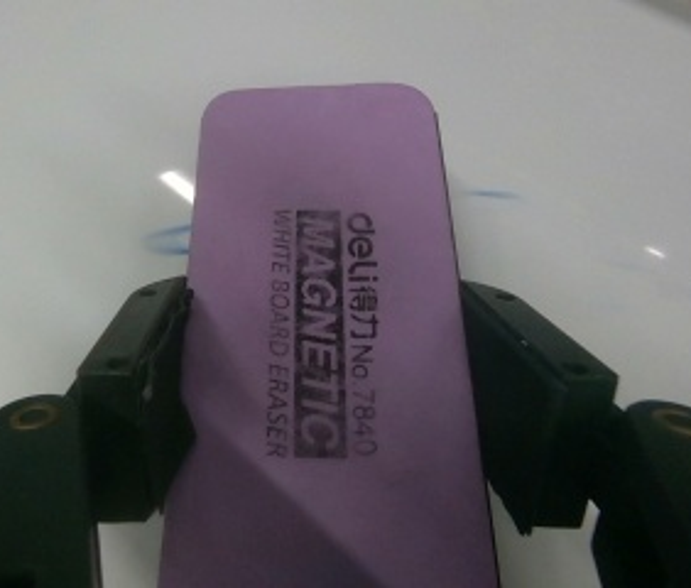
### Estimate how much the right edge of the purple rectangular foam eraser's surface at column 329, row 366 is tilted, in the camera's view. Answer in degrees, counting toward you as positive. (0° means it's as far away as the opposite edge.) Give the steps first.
Normal (right, down, forward): x=0.05, y=-0.33, z=-0.94
Result: -2

